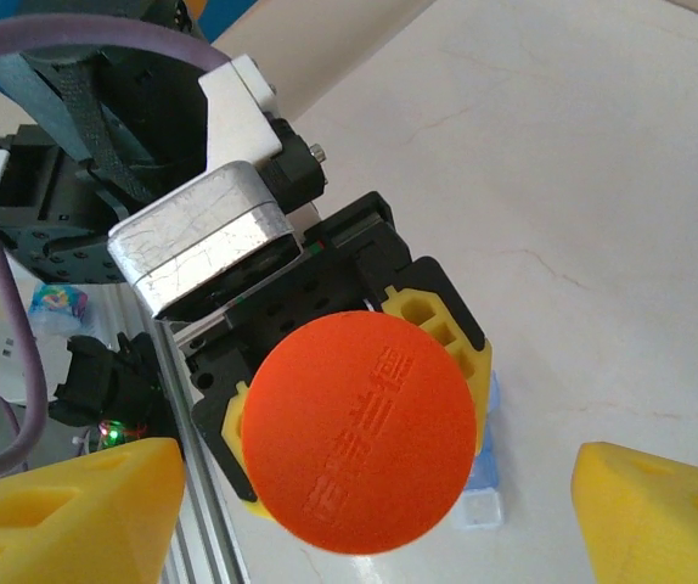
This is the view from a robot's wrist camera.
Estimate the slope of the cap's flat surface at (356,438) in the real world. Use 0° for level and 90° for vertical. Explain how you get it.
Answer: Normal (right, down, forward): (-0.04, -0.26, -0.97)
Up: (-0.46, -0.39, -0.80)
Result: 27°
